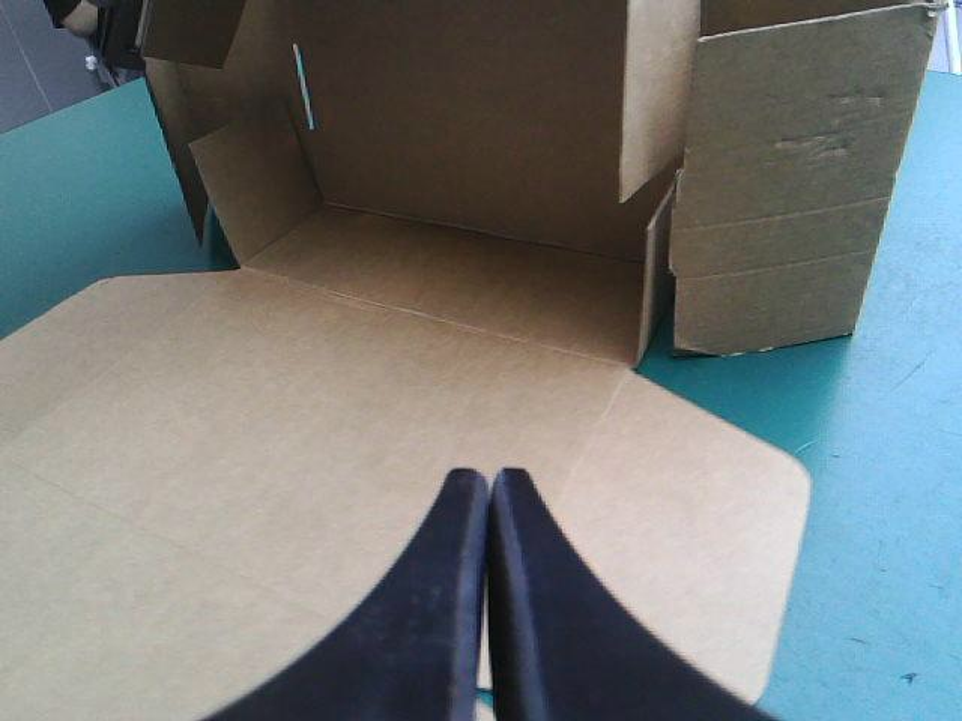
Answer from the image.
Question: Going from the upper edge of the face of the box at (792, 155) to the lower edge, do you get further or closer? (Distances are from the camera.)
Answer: further

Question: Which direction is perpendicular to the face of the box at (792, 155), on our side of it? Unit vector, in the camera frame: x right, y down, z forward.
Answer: [0.04, 0.66, -0.75]

